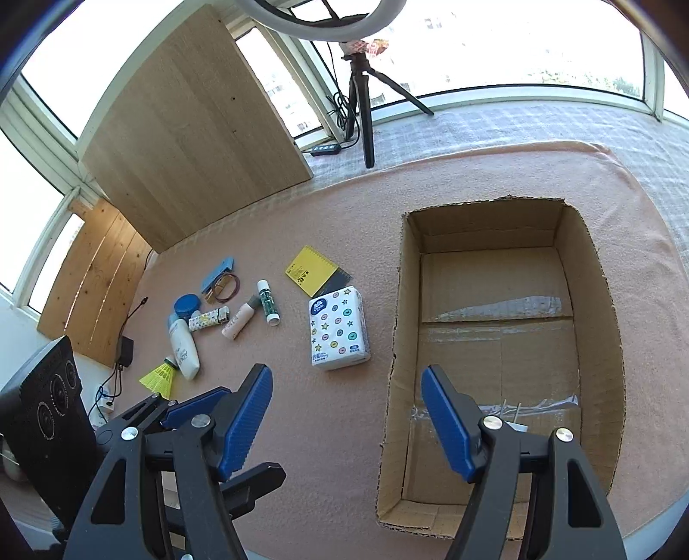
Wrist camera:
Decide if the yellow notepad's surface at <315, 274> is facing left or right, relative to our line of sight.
left

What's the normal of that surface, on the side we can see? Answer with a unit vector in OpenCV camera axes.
x=-0.41, y=-0.49, z=-0.77

